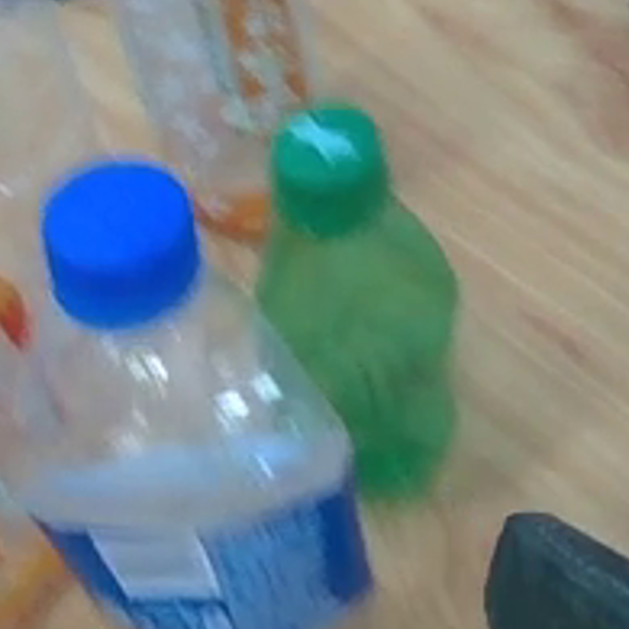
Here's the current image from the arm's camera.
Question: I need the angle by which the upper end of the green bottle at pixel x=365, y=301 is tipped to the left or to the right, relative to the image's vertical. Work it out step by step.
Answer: Ends: upper x=303, y=112; lower x=427, y=491
Result: 18 degrees to the left.

